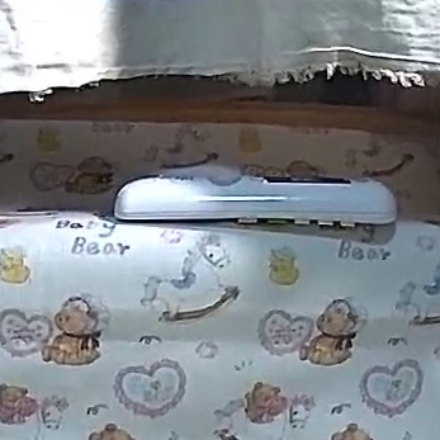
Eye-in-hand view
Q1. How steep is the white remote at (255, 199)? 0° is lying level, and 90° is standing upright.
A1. 0 degrees

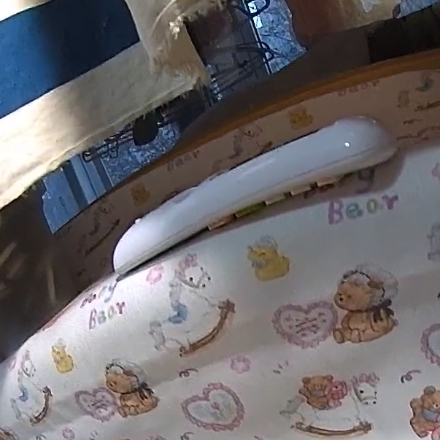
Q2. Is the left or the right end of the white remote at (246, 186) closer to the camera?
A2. Right

